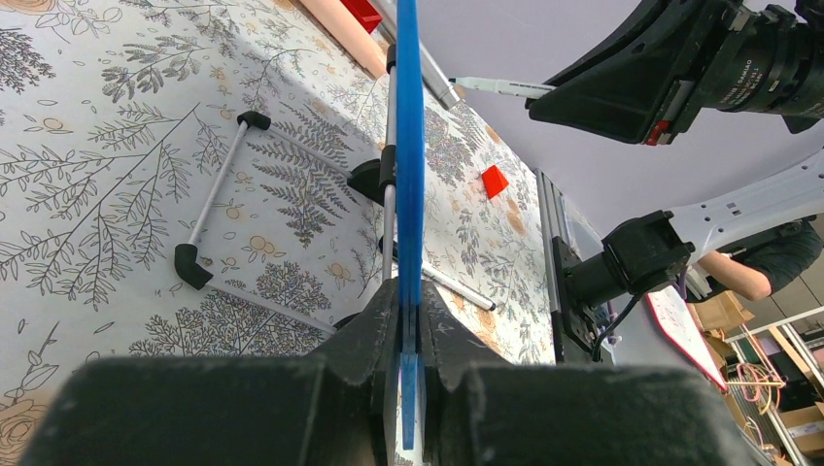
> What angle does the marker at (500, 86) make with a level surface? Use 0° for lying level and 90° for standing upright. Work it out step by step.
Ends: right (552, 93); left (449, 79)
Axis, left to right (right, down, forward): (0.99, 0.15, -0.06)
Up: (0.67, -0.52, -0.54)
Result: 38°
